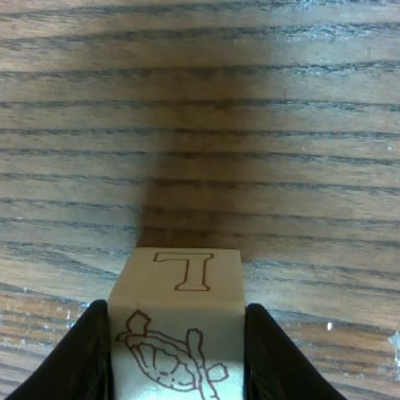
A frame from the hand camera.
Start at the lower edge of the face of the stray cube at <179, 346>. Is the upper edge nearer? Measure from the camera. yes
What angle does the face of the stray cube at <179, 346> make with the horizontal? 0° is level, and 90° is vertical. 9 deg
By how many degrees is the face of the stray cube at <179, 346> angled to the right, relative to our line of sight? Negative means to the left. -5
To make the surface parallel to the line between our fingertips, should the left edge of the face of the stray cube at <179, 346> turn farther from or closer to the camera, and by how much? turn it closer to the camera by 3 deg
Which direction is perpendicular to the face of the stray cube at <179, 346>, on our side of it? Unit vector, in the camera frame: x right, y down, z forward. (-0.03, 0.15, -0.99)
